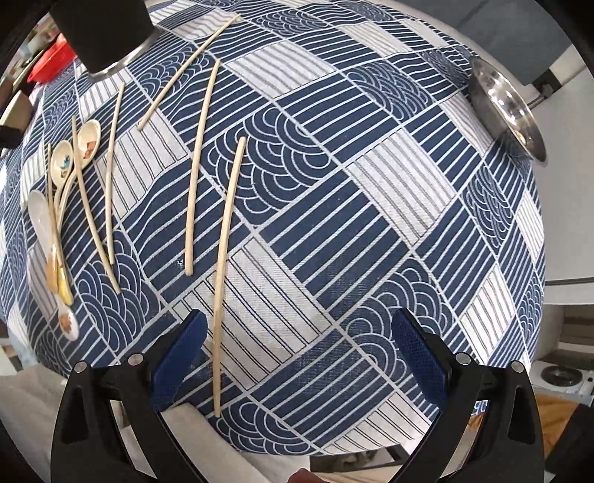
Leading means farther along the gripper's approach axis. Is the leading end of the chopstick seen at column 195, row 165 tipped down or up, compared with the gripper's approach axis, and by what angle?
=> Up by 69 degrees.
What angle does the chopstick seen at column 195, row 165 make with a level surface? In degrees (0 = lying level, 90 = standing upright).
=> 0 degrees.
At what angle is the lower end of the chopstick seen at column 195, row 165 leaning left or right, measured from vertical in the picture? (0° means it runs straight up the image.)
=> Left by 8 degrees.
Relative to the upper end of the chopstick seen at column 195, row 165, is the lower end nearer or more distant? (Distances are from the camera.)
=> Nearer.
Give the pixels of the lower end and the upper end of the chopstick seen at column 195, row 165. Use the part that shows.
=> column 189, row 275 and column 218, row 59
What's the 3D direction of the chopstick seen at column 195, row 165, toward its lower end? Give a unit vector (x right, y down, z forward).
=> (0.04, 0.99, -0.14)
